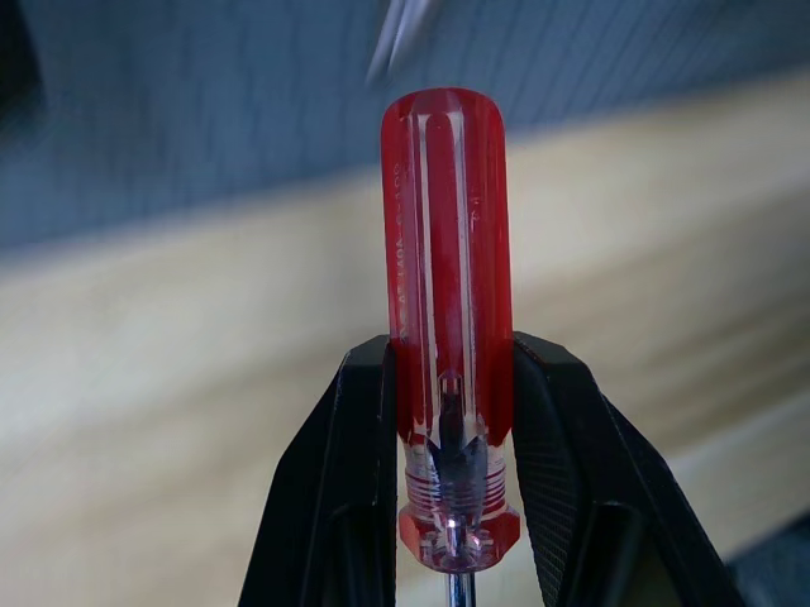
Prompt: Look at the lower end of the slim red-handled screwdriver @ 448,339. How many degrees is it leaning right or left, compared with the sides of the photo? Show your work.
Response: Ends: lower 458,606; upper 439,88
Result: right by 2 deg

